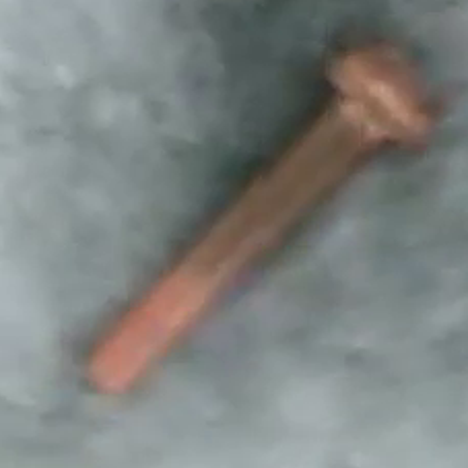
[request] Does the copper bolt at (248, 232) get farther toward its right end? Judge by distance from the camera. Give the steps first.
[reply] Ends: right (414, 66); left (94, 385)
Axis, left to right (right, down, forward): [0.70, -0.69, -0.20]
Result: No
